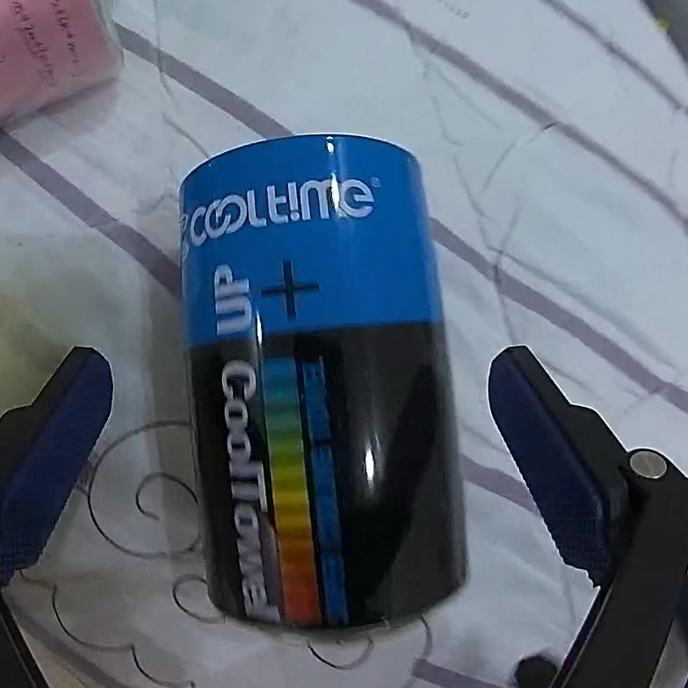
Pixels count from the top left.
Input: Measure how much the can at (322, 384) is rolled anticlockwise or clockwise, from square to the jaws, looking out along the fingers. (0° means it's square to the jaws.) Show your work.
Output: Ends: upper (301, 135); lower (340, 629)
Axis, lower to upper (right, down, forward): x=-0.09, y=-0.99, z=0.07
Fingers: x=-0.09, y=-0.50, z=0.86
Result: 5 degrees anticlockwise
